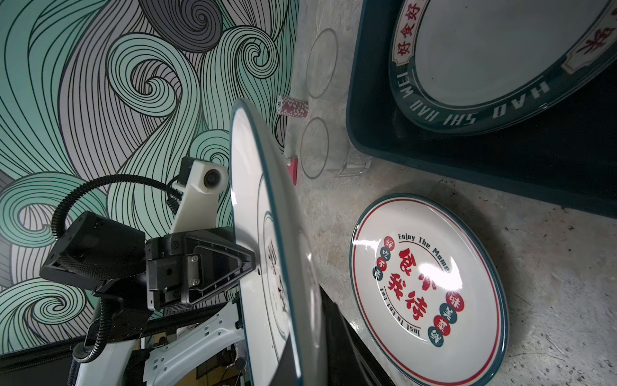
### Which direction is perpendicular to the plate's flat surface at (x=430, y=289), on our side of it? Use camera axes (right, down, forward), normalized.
x=-0.89, y=-0.01, z=-0.46

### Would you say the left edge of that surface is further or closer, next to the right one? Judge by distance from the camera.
further

